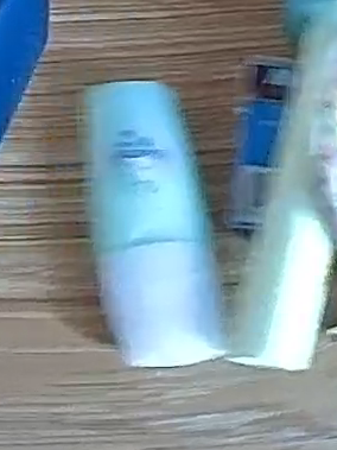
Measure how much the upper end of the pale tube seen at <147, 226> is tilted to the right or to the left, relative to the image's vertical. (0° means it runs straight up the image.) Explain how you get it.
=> Ends: upper <128, 81>; lower <171, 368>
Result: to the left by 8°
